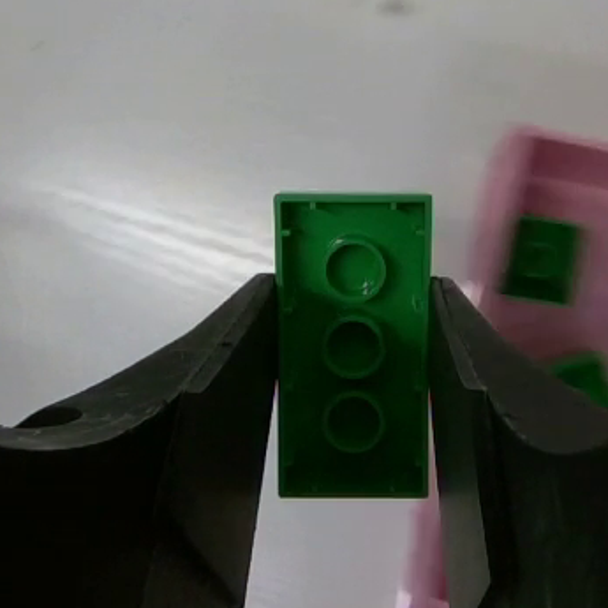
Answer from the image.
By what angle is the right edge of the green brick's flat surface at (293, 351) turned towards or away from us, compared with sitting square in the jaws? 1 deg away from us
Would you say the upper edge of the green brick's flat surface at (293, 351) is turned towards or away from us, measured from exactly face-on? towards us
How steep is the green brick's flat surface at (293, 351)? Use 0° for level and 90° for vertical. 6 deg
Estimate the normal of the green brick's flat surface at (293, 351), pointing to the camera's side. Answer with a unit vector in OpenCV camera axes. x=-0.10, y=0.15, z=-0.98
